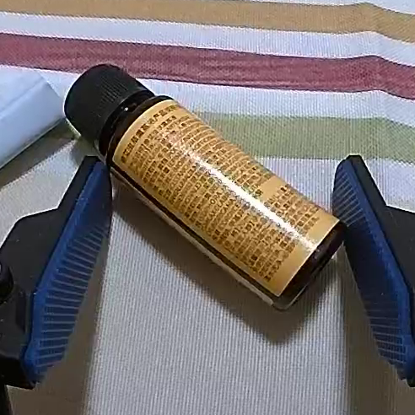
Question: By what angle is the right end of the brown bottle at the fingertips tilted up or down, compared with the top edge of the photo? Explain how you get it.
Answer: Ends: right 316,276; left 79,77
Result: Down by 40°.

